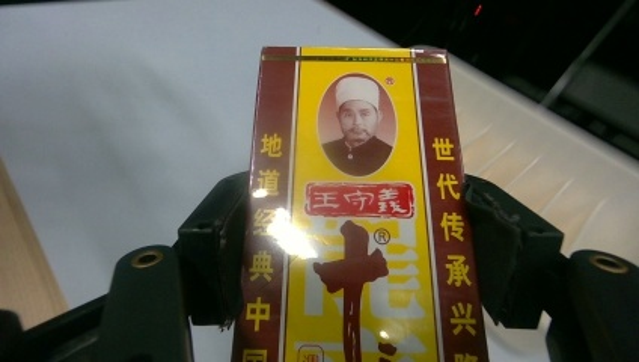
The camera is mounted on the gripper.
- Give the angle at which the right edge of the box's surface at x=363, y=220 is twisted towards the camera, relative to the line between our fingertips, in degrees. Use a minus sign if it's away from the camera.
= 0
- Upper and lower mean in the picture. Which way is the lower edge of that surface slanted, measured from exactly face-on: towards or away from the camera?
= Towards
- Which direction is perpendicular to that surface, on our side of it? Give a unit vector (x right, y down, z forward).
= (0.01, -0.36, -0.93)
